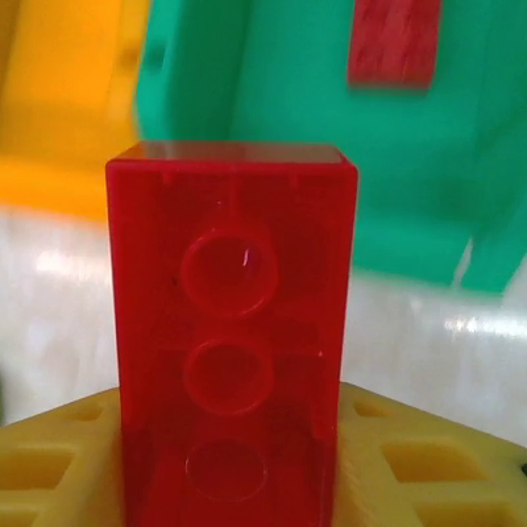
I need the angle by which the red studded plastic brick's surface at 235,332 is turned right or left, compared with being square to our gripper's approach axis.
Left by 4°.
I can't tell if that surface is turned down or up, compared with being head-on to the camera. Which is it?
Down.
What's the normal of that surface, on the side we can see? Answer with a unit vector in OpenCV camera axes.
[0.02, 0.29, -0.96]
